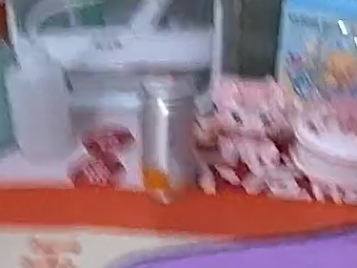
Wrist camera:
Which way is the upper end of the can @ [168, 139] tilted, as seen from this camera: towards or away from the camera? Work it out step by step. Ends: upper [165, 77]; lower [171, 201]
Axis, lower to upper (right, down, forward): (-0.03, -0.93, -0.38)
Result: towards the camera
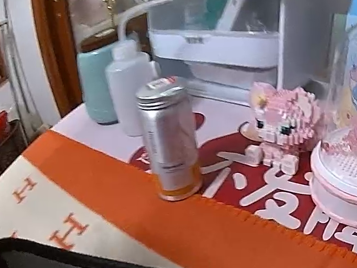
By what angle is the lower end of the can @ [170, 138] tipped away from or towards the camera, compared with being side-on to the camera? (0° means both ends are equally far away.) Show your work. Ends: lower [182, 199]; upper [163, 77]
Axis, upper to lower (right, down, forward): (0.16, 0.89, 0.42)
Result: 26 degrees away from the camera
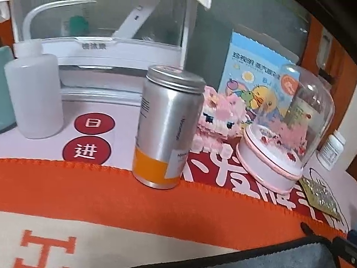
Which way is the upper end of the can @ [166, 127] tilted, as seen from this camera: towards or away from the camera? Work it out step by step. Ends: upper [174, 67]; lower [154, 187]
Axis, lower to upper (right, down, forward): (0.22, -0.90, -0.37)
Result: towards the camera
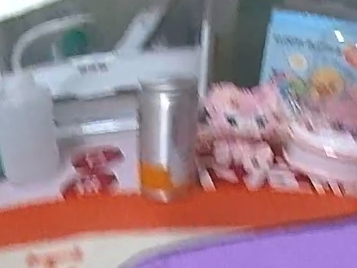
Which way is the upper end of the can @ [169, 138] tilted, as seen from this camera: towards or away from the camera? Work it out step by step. Ends: upper [174, 77]; lower [165, 201]
Axis, lower to upper (right, down, forward): (0.04, -0.97, -0.24)
Result: towards the camera
